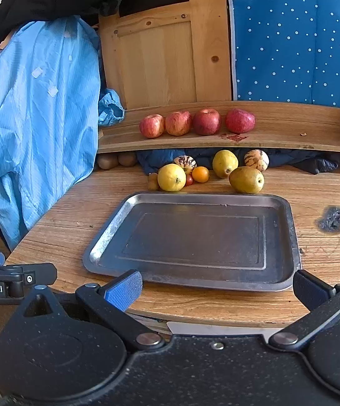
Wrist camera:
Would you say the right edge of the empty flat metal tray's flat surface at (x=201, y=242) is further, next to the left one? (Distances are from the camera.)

Nope.

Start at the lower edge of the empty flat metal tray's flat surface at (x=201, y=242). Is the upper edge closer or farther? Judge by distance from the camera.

Farther.

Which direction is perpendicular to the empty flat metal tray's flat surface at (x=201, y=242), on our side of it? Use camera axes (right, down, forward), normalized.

x=-0.17, y=-0.82, z=-0.55

